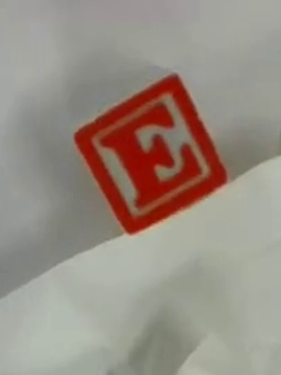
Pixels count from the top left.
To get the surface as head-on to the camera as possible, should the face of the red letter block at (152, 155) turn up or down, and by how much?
turn it 8° up
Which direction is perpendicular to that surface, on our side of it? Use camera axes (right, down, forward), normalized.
[0.06, 0.17, -0.98]
